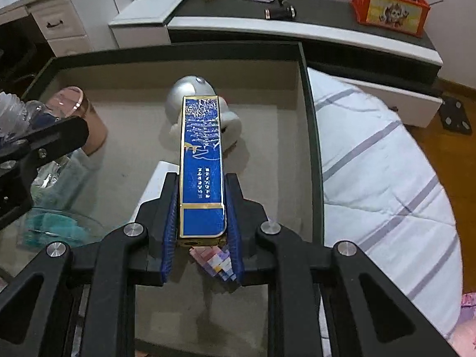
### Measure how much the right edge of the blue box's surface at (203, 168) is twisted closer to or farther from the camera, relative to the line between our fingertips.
0 degrees

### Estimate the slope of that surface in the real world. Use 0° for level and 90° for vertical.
10 degrees

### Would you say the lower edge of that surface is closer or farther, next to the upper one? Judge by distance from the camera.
closer

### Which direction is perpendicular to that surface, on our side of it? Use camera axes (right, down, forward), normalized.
(0.13, -0.49, -0.86)

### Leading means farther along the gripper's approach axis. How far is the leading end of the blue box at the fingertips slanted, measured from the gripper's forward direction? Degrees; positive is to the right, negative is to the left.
0

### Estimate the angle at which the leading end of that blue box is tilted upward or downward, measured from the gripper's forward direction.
32 degrees up

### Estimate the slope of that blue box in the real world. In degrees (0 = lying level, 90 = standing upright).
2 degrees

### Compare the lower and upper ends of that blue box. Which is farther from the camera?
upper

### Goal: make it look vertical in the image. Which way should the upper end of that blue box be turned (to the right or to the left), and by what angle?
0 degrees

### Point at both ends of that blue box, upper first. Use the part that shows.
(202, 95) and (202, 245)

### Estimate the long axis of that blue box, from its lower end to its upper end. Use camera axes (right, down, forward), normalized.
(-0.08, -0.87, 0.48)

